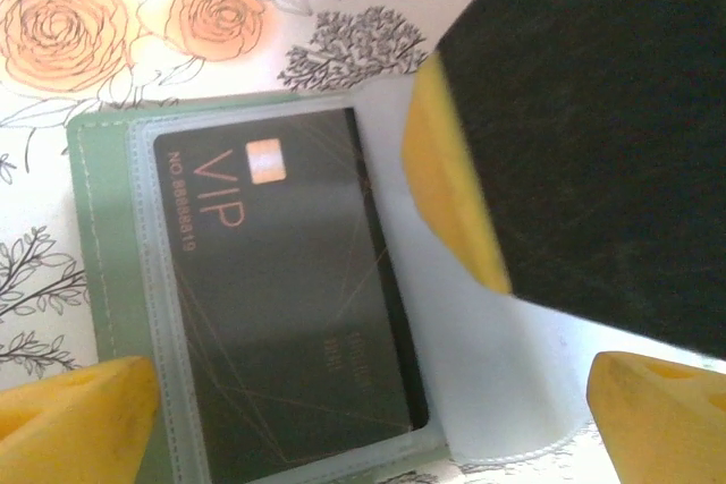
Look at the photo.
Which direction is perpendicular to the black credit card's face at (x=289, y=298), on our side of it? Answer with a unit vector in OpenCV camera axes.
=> (0.16, -0.09, -0.98)
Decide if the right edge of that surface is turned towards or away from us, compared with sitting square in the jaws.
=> Away
